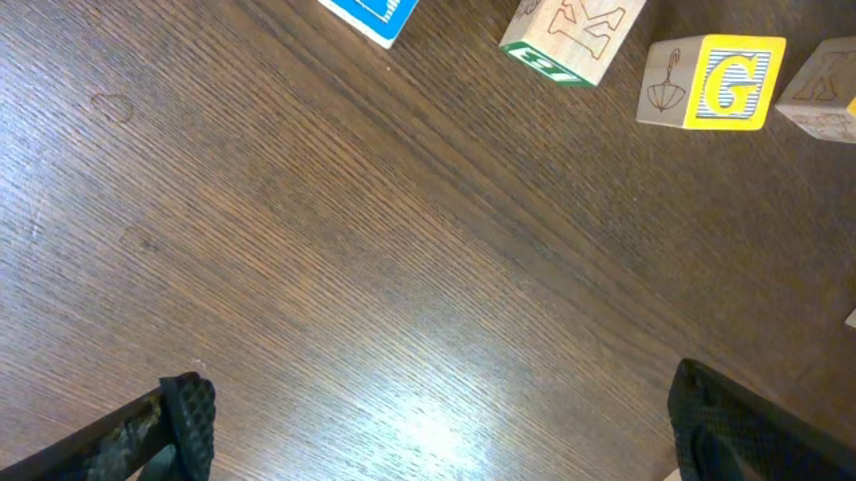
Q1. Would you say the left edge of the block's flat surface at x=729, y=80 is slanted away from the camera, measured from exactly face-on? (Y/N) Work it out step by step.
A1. Normal (right, down, forward): x=0.11, y=0.35, z=-0.93
Result: N

